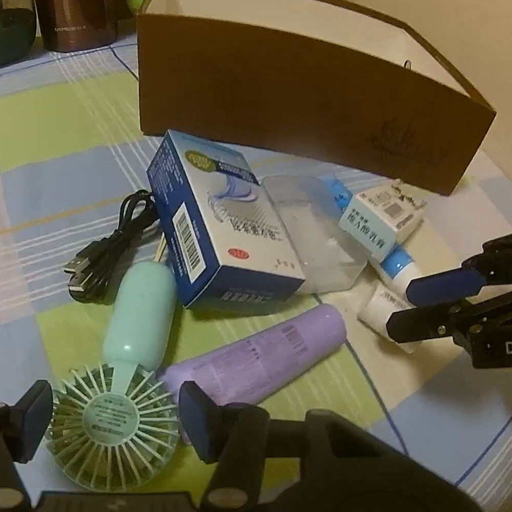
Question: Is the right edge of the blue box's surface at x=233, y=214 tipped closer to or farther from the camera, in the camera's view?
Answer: farther

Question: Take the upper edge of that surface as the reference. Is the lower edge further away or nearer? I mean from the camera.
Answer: nearer

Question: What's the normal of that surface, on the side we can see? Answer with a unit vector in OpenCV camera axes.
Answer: [0.56, -0.61, -0.55]

